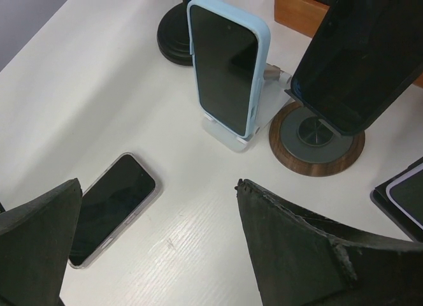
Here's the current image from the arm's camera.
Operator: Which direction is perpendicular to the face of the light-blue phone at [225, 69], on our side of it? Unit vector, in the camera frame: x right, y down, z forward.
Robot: x=-0.67, y=0.67, z=-0.32
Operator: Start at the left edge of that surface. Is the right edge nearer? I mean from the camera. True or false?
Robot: True.
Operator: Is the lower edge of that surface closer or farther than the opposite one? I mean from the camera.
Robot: Farther.
